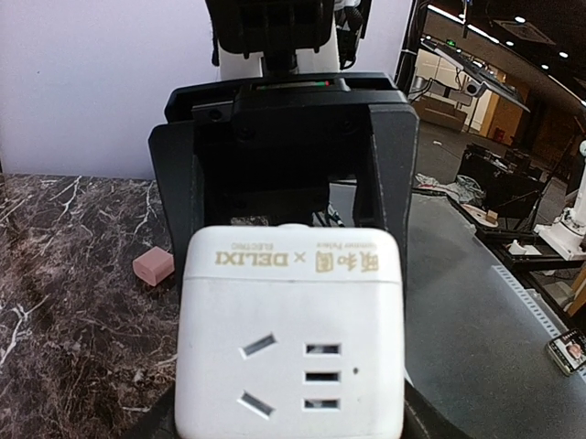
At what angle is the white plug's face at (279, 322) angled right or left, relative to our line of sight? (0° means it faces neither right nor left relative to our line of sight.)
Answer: Left by 3 degrees
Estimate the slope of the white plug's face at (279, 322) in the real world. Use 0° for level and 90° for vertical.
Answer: 38 degrees
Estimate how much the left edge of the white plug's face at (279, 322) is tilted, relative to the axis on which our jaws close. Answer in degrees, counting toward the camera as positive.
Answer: -1
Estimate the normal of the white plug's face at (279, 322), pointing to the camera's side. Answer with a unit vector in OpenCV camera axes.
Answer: (-0.01, -0.40, -0.92)
